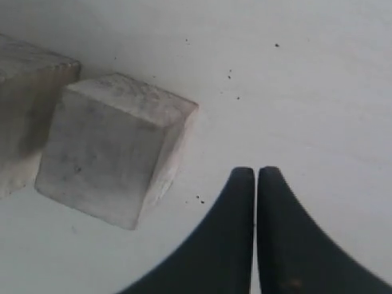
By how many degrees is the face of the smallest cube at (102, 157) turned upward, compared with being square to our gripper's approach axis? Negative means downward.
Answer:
11
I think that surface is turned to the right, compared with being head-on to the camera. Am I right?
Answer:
nope
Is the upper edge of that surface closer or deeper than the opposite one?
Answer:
closer
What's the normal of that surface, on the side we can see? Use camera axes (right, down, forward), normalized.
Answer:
x=-0.25, y=0.31, z=-0.92
